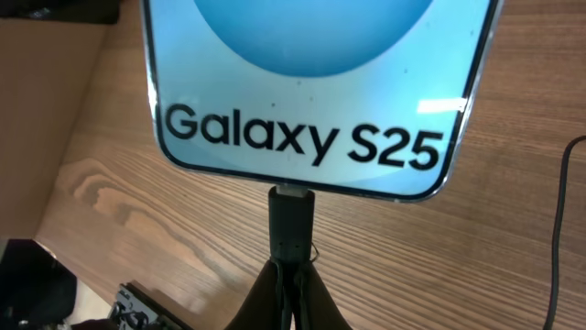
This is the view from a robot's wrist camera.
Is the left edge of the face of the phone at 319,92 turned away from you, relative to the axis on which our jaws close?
yes
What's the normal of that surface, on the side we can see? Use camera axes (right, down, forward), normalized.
(-0.18, 0.31, -0.93)
